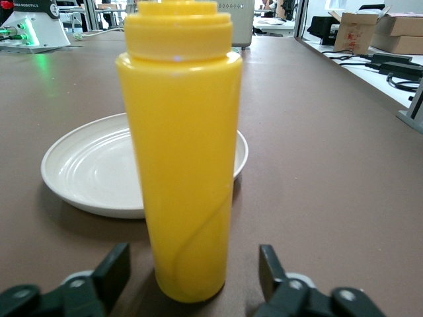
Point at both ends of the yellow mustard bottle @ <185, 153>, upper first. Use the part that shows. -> <176, 0> and <194, 301>
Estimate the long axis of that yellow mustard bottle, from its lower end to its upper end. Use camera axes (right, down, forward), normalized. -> x=0.00, y=-0.85, z=-0.52
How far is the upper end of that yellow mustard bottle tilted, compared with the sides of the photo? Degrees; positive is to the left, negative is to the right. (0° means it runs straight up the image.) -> 3
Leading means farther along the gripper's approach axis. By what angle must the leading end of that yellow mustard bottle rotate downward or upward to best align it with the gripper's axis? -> turn it 65° upward
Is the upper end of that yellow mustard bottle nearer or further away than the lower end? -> nearer
